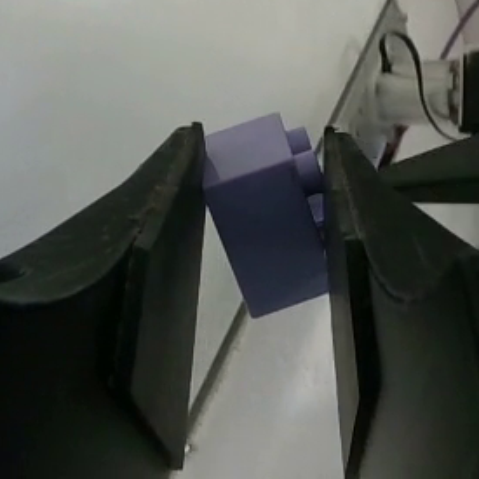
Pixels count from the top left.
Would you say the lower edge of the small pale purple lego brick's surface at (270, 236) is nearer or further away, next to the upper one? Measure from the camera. further away
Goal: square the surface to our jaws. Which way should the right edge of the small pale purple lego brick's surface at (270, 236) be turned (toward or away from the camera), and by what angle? turn it toward the camera by 6°
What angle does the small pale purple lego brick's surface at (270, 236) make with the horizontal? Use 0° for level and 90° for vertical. 58°
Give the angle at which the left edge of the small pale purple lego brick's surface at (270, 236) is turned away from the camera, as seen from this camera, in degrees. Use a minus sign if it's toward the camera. -6
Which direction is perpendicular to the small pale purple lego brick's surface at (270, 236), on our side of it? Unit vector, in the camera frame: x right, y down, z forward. [0.05, 0.55, -0.83]
